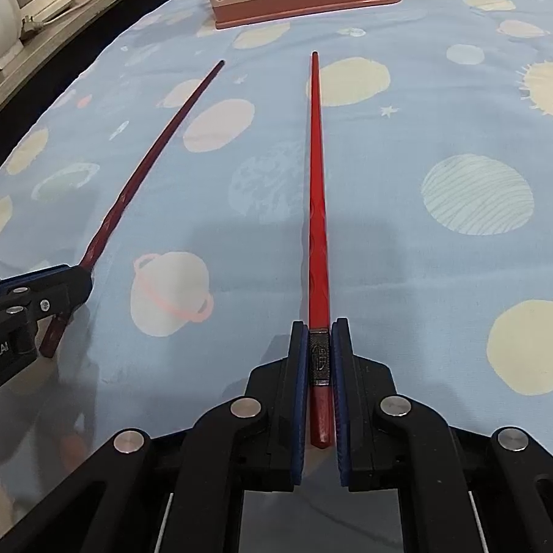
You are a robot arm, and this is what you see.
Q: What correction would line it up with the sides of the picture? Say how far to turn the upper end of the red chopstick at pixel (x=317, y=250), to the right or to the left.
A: turn it to the right by 1°
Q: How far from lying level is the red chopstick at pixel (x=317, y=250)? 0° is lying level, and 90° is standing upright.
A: 2°
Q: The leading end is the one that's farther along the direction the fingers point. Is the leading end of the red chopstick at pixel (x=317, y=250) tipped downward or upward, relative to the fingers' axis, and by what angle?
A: upward by 38°
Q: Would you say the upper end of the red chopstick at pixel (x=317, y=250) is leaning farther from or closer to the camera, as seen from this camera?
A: farther from the camera
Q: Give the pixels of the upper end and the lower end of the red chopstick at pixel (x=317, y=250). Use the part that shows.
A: (x=314, y=52) and (x=322, y=448)
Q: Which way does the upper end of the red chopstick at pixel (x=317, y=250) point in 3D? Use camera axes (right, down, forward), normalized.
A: x=0.04, y=-0.85, z=0.52
